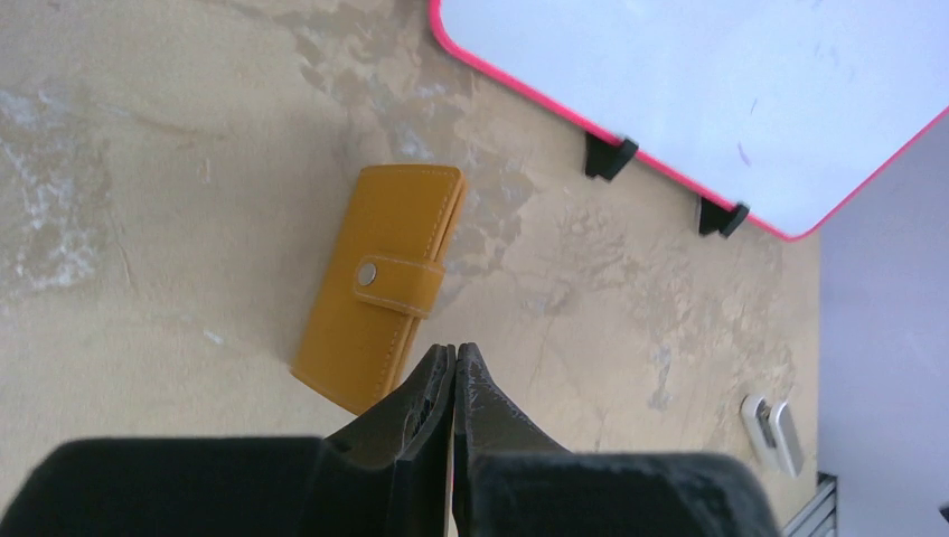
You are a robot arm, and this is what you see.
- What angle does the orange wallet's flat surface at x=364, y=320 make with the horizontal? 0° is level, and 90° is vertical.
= 76 degrees
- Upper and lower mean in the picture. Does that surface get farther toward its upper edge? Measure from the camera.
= yes
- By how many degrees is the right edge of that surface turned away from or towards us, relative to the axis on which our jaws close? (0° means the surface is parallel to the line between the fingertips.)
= towards us by 36 degrees
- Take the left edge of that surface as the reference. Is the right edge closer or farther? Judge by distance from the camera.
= closer
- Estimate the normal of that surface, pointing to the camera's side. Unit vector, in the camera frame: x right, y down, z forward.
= [-0.59, -0.32, -0.74]
